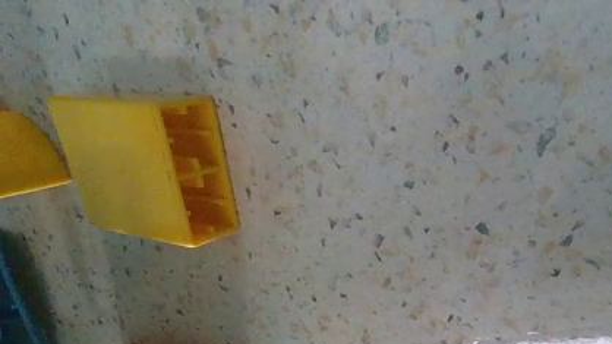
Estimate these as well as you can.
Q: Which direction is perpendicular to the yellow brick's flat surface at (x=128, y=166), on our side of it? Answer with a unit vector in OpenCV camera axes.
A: (-0.66, 0.21, -0.72)
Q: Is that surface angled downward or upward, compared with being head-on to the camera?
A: down
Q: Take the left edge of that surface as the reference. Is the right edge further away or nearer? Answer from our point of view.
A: nearer
